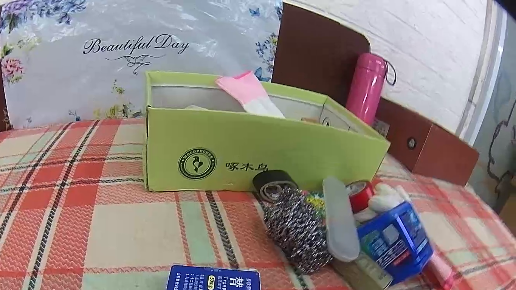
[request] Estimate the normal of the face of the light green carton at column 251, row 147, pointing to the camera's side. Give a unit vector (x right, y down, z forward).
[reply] [0.32, 0.47, -0.82]
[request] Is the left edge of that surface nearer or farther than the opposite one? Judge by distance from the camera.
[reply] Nearer.
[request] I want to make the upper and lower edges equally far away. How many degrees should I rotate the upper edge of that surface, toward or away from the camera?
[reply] Turn it away from the camera by 30°.
